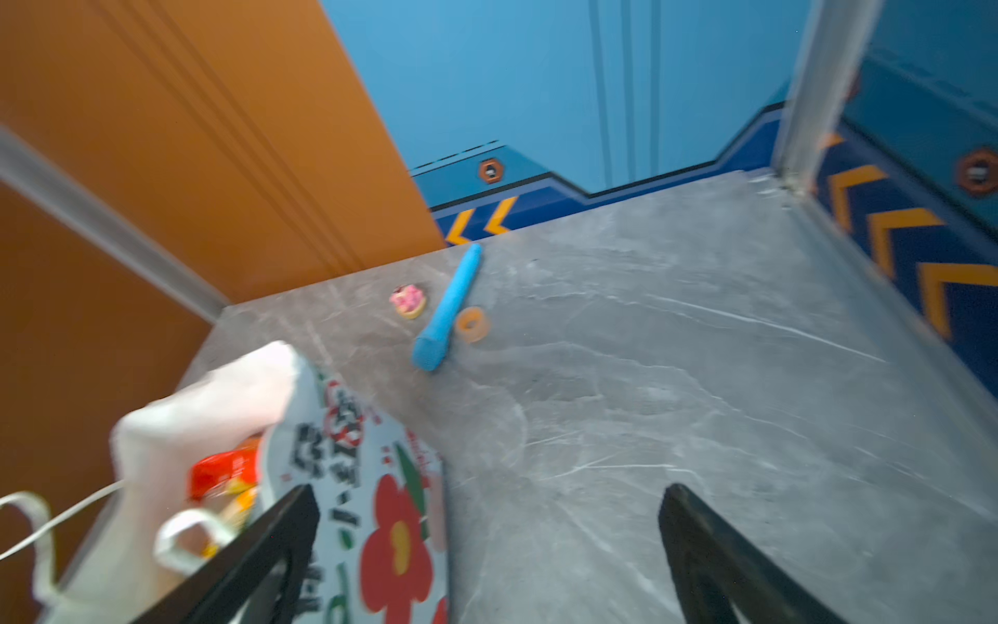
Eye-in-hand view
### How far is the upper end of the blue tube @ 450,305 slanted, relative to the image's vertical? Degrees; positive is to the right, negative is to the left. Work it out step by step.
Ends: upper 478,243; lower 421,368
Result: 25

